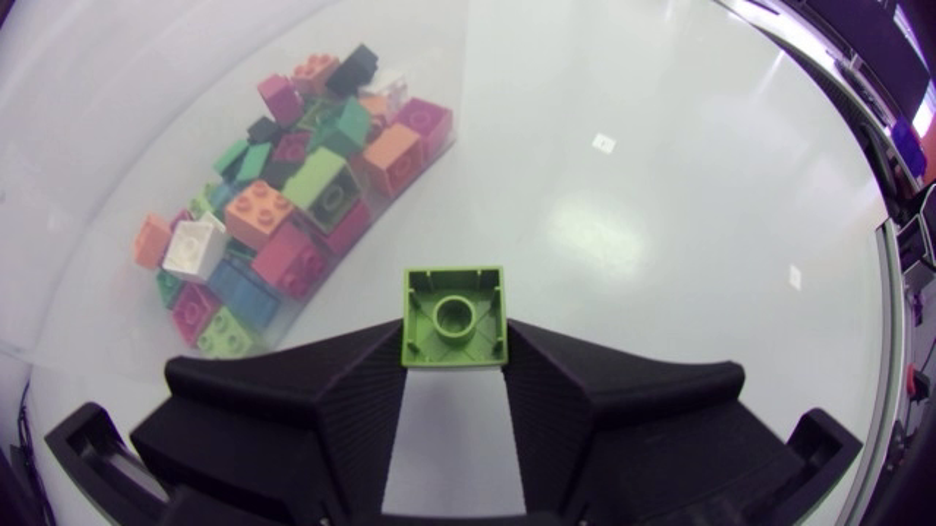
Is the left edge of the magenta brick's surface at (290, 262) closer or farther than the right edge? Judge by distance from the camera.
closer
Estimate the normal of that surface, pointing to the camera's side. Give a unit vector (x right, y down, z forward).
x=0.84, y=0.51, z=-0.17
